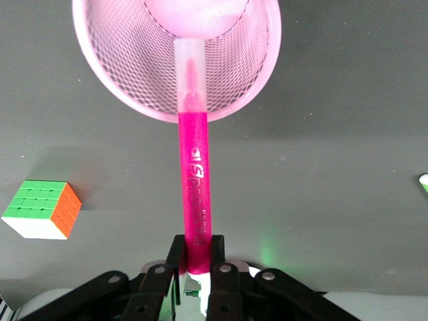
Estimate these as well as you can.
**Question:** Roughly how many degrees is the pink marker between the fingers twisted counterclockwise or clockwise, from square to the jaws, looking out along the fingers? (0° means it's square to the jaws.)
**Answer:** CCW by 1°

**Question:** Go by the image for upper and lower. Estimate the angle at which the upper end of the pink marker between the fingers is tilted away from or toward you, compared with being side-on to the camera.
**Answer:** toward by 13°

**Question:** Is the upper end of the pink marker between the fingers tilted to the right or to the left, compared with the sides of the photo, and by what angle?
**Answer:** left by 3°

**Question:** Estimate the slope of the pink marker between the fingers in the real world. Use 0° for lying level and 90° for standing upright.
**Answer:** 37°

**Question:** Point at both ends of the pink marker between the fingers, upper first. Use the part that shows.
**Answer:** 188,39 and 200,273

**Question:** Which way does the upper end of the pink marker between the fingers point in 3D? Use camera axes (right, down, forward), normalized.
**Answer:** x=-0.03, y=-0.98, z=-0.20

